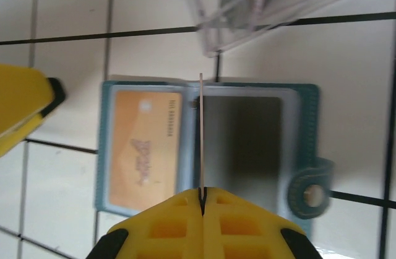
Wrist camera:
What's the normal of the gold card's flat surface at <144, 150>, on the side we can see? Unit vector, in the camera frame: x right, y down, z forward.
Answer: [-0.35, 0.05, -0.94]
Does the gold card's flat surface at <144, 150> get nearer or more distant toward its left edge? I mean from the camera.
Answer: more distant
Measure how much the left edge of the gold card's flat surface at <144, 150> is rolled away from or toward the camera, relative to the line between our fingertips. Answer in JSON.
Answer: {"direction": "away", "degrees": 20}
